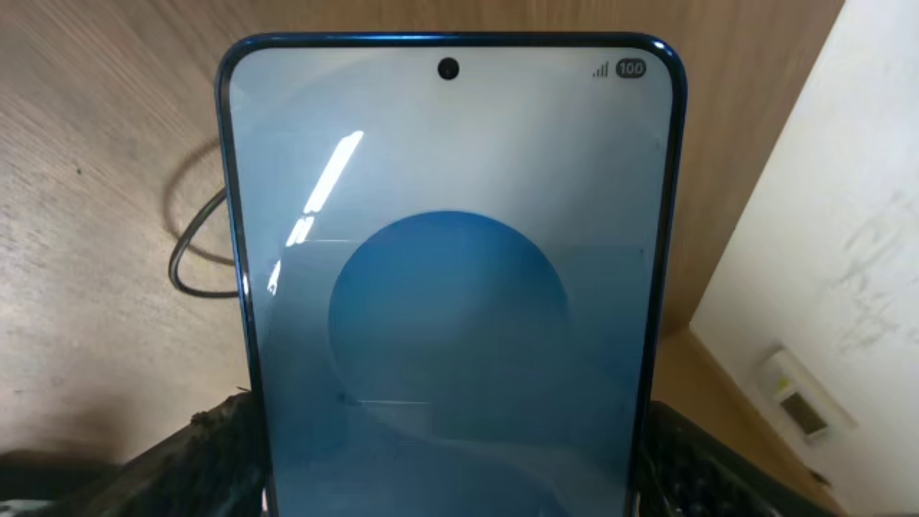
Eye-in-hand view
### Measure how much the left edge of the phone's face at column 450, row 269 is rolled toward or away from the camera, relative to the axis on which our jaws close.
2° away

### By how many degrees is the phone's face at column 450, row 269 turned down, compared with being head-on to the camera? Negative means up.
17

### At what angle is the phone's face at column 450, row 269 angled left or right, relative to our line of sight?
4° left

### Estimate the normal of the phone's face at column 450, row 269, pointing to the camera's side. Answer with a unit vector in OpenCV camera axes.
(-0.04, 0.27, -0.96)

